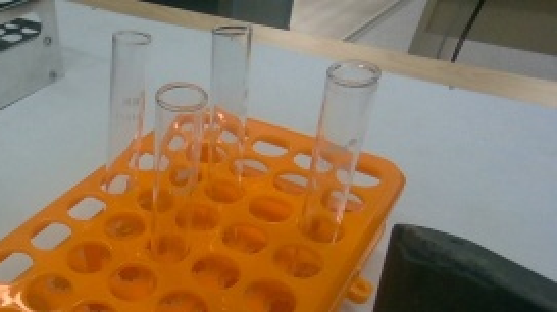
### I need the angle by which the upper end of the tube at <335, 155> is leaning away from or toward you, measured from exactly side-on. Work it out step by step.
Ends: upper <354, 61>; lower <317, 241>
Axis, lower to upper (right, down, forward): x=0.05, y=-0.78, z=-0.63
Result: Toward me by 40°

